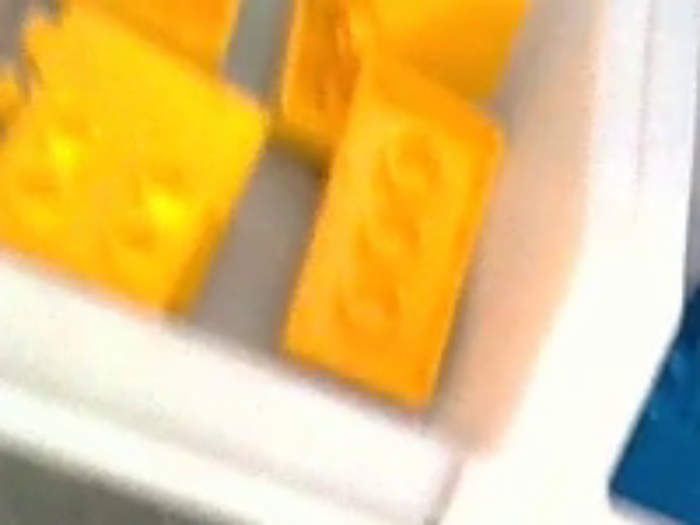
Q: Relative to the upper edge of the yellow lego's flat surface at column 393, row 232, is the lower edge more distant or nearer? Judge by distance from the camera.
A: nearer
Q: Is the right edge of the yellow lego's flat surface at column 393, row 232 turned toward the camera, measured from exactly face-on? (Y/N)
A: N
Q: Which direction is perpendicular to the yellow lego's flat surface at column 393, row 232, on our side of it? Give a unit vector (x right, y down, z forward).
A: [0.28, -0.26, -0.92]
